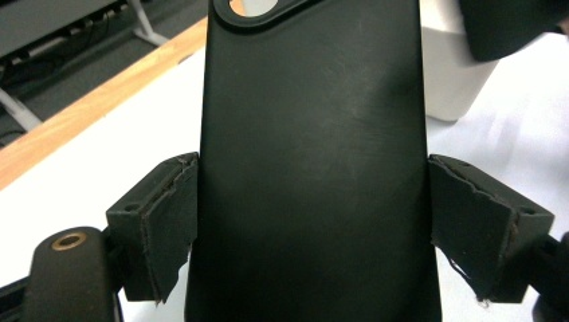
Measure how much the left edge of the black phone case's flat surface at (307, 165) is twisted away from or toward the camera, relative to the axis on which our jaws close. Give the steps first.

Normal (right, down, forward): x=-0.01, y=-0.14, z=-0.99
Line between the fingertips: x=1.00, y=0.00, z=0.00
Result: 1 degree away.

